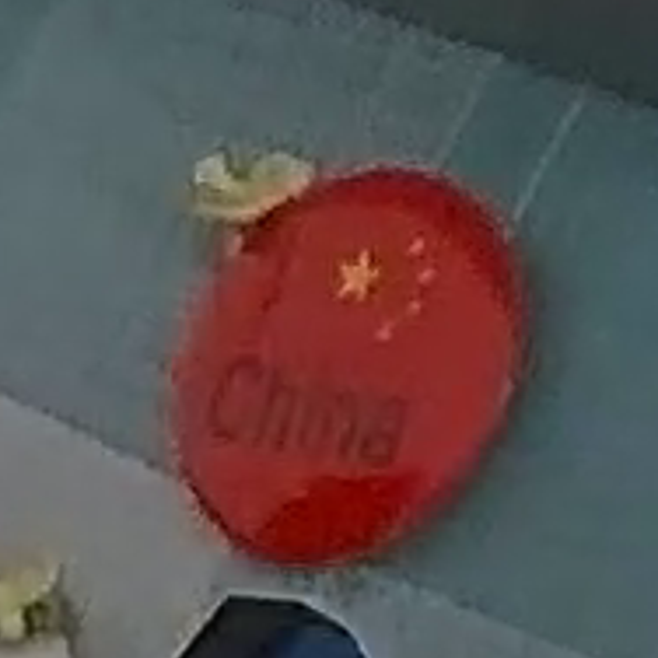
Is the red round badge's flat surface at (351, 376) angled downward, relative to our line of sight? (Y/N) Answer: N
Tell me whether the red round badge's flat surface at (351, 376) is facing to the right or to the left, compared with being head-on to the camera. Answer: To the left.
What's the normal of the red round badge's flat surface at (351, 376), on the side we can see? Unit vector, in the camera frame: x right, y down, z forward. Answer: [-0.54, -0.42, -0.73]
